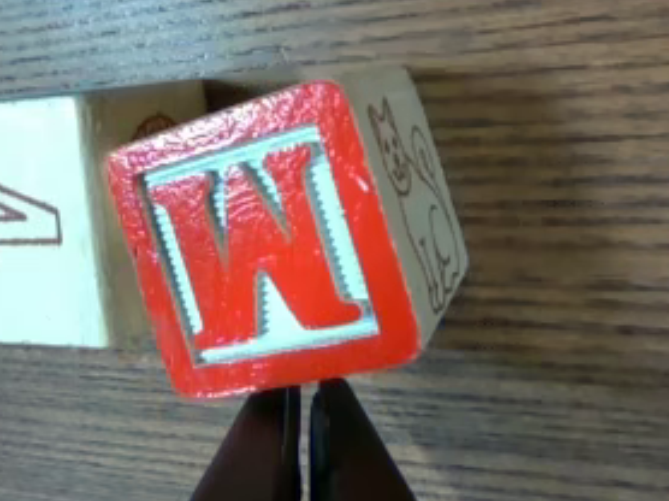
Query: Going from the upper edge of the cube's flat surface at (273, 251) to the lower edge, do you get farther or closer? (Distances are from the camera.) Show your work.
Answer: Normal (right, down, forward): (-0.24, 0.23, -0.94)
Result: farther
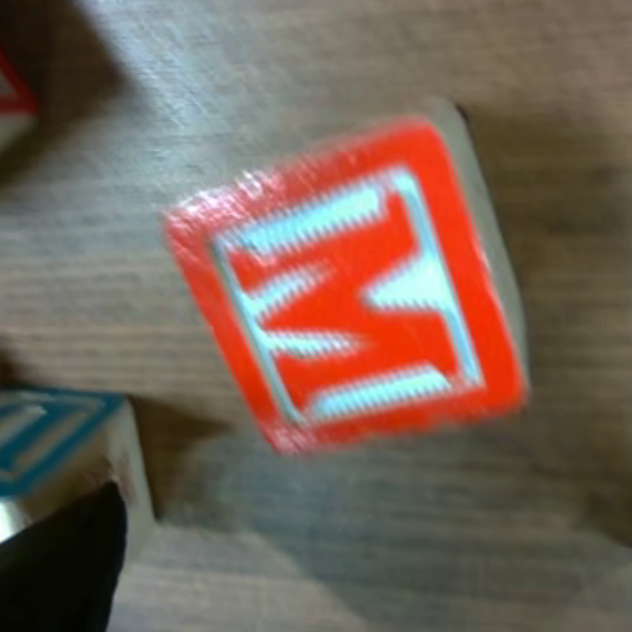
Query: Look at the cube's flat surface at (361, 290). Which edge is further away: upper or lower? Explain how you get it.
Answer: Normal (right, down, forward): (-0.25, 0.44, -0.86)
Result: lower
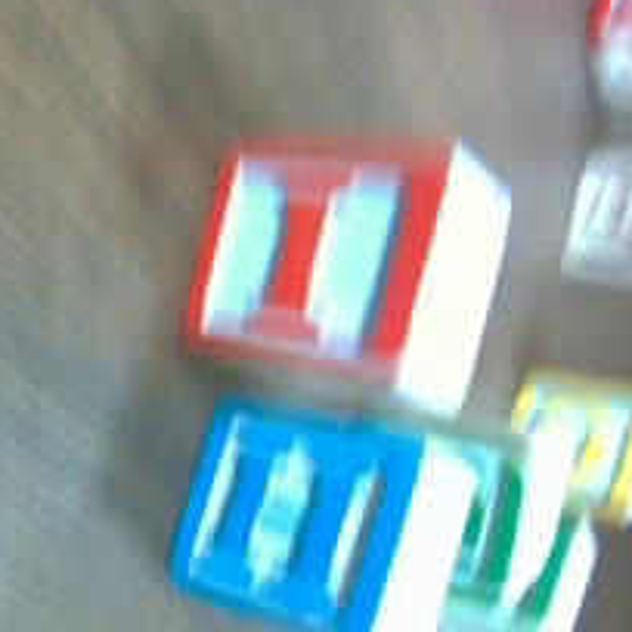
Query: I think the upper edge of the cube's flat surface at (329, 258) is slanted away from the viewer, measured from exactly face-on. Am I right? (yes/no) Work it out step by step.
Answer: Normal (right, down, forward): (-0.33, -0.17, -0.93)
Result: yes
